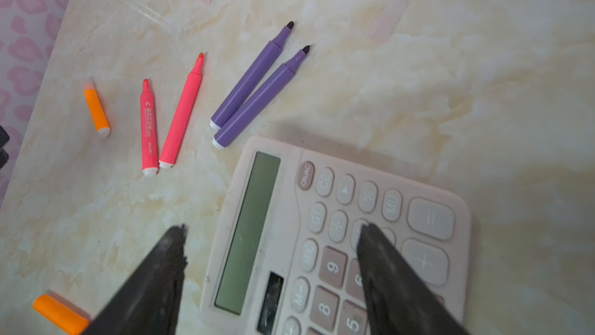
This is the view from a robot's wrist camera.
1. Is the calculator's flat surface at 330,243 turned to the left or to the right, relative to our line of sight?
Left.
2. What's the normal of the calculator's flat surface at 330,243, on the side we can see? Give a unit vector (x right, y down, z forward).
(-0.33, -0.10, -0.94)
